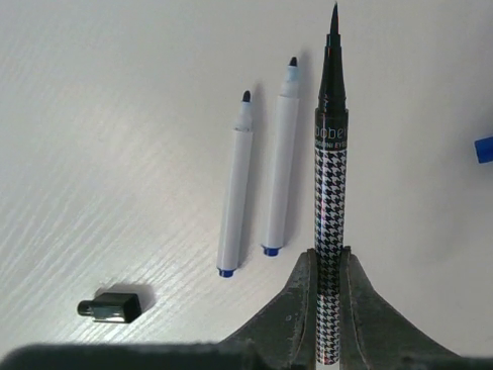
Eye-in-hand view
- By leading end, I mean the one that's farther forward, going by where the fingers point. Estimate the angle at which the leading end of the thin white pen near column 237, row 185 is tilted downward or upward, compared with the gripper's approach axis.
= Up by 59 deg.
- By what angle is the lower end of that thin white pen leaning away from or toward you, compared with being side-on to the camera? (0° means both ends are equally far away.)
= Away by 19 deg.
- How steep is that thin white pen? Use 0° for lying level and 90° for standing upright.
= 1 deg.
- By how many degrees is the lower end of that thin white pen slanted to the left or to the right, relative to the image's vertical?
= Left by 7 deg.
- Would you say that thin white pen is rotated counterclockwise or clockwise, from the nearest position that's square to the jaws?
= CW.
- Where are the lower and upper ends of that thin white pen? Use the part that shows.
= column 225, row 277 and column 249, row 91
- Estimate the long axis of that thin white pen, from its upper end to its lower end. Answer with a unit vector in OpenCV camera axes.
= [-0.13, 0.94, 0.31]
